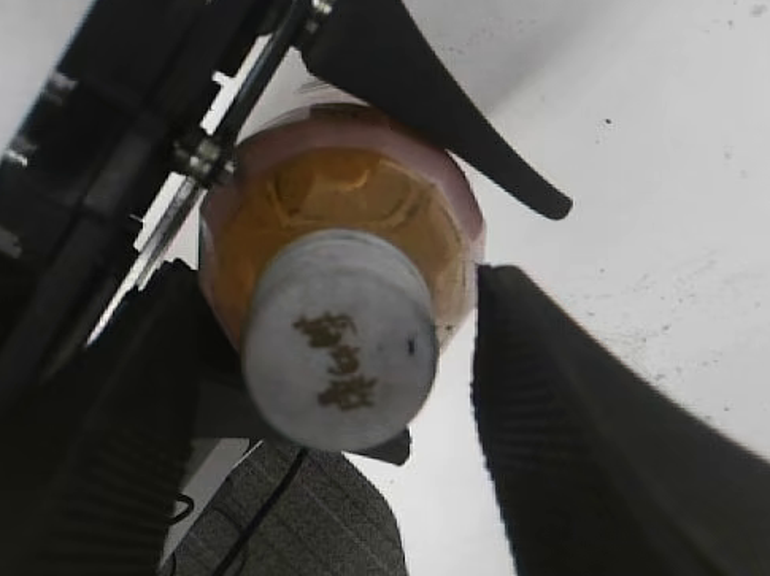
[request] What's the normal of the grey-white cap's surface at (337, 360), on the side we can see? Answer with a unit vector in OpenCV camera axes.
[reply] (0.01, 0.26, -0.97)
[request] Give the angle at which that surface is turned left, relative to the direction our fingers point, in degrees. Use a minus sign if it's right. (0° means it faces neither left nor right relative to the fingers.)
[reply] 4
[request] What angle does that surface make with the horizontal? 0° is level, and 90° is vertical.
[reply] 3°
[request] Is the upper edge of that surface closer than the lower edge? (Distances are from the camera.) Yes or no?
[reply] yes
